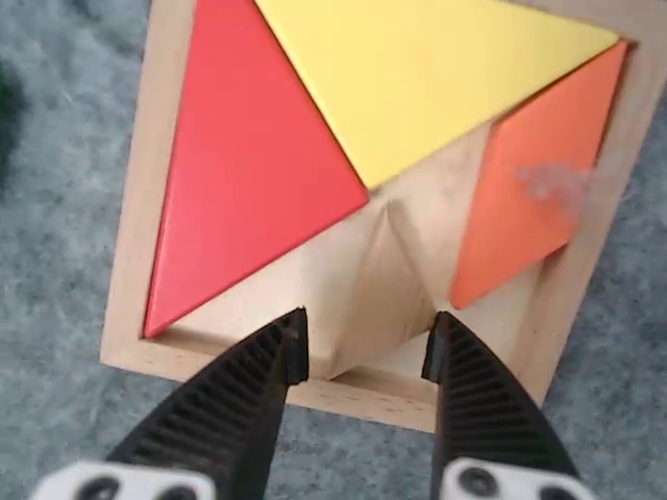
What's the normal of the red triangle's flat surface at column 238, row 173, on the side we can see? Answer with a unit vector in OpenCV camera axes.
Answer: [-0.01, 0.22, -0.98]
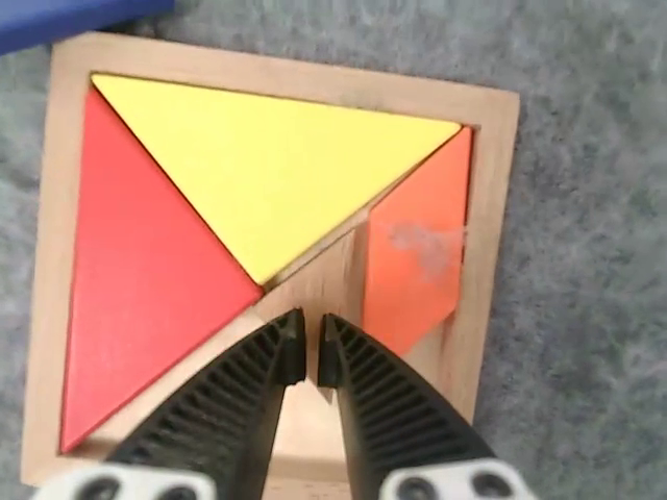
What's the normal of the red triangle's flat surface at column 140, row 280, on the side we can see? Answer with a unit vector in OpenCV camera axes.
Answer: [0.02, 0.08, -1.00]
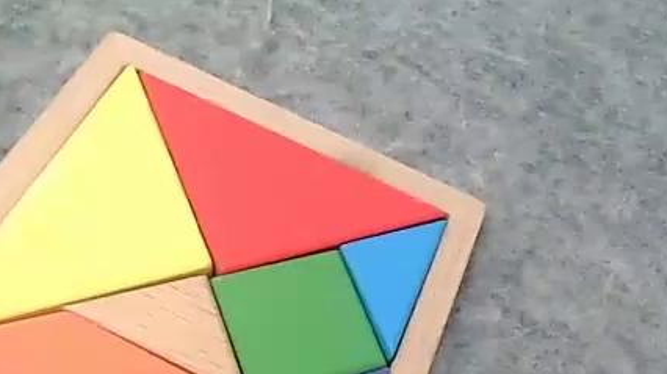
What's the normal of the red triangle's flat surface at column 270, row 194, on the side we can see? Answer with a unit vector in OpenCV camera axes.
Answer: [0.17, -0.56, -0.81]
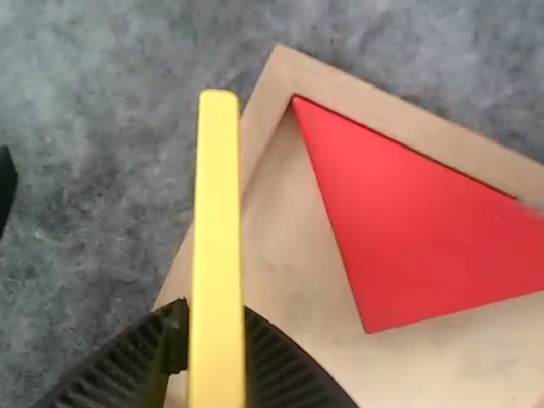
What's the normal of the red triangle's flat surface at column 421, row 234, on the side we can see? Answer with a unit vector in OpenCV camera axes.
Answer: [-0.12, 0.03, -0.99]
